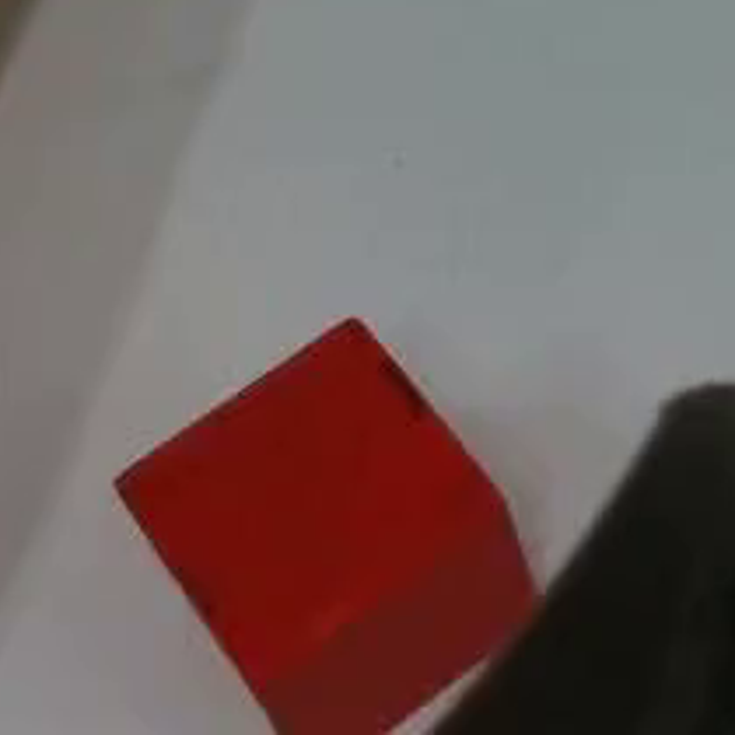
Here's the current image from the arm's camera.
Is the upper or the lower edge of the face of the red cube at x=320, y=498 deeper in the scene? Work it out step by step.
Normal (right, down, forward): [-0.22, -0.49, -0.84]
Result: the upper edge
